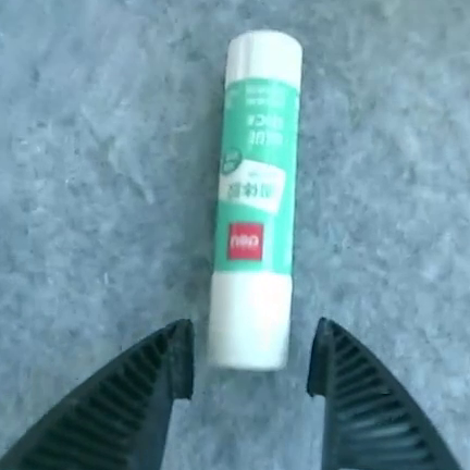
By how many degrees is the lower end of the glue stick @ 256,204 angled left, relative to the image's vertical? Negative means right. 2
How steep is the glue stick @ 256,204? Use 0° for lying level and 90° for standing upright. 1 degree.
